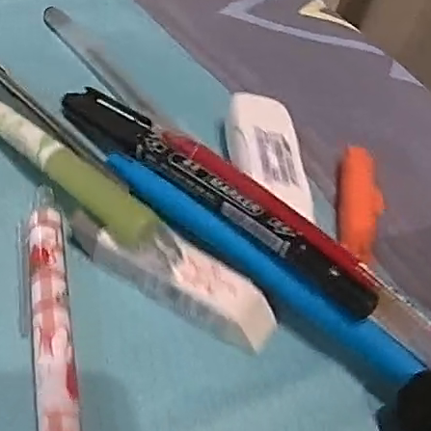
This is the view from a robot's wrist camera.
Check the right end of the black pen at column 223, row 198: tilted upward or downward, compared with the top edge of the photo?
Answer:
downward
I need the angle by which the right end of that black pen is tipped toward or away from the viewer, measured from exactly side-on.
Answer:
23° toward the viewer
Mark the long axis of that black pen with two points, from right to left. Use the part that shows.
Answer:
column 372, row 313 and column 65, row 95
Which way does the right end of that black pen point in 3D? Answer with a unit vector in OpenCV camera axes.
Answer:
x=0.76, y=0.55, z=-0.34
